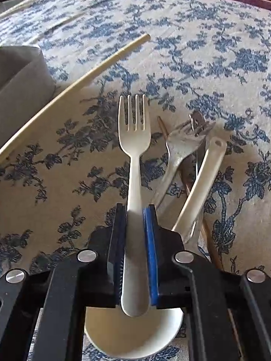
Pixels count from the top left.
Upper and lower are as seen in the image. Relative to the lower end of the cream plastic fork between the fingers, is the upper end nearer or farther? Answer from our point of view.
Farther
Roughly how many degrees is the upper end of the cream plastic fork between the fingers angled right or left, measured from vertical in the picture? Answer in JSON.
{"direction": "none", "degrees": 0}
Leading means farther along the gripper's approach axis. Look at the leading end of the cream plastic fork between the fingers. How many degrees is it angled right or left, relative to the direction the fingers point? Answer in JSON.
{"direction": "none", "degrees": 0}
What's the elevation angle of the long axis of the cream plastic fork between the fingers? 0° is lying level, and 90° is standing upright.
15°
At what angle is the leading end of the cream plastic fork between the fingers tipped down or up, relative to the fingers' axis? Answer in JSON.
{"direction": "up", "degrees": 25}
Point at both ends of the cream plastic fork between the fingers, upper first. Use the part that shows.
[134, 95] and [136, 316]
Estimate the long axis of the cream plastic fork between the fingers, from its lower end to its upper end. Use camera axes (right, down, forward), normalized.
[0.00, -0.73, 0.69]
